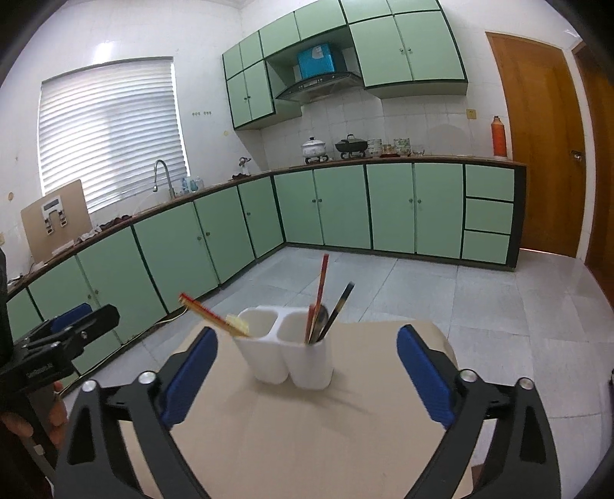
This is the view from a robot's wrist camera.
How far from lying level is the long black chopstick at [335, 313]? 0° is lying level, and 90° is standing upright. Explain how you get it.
Ends: upper [352, 282]; lower [317, 343]
Axis, lower to upper (right, down, forward): [0.28, -0.79, -0.54]
Up: [-0.17, -0.92, -0.36]
Result: 62 degrees
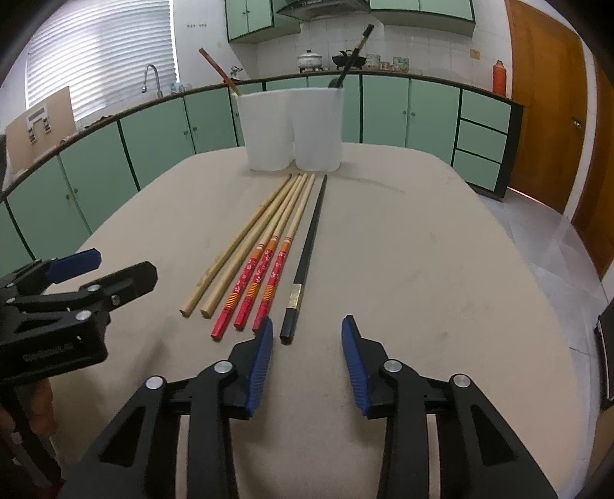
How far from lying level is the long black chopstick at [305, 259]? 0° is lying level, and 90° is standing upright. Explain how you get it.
Ends: upper [326, 175]; lower [284, 344]
Axis, lower to upper (right, down, forward): [0.15, -0.61, 0.78]
Up: [-0.06, -0.78, -0.63]
Result: 1 degree
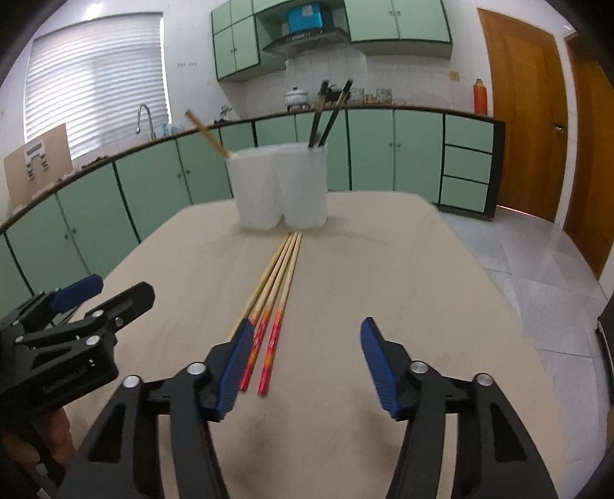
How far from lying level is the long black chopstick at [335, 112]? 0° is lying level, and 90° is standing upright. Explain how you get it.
Ends: upper [351, 79]; lower [320, 147]
Axis, lower to upper (right, down, forward): [0.34, -0.68, -0.65]
Up: [-0.10, -0.85, -0.51]
Result: 61 degrees
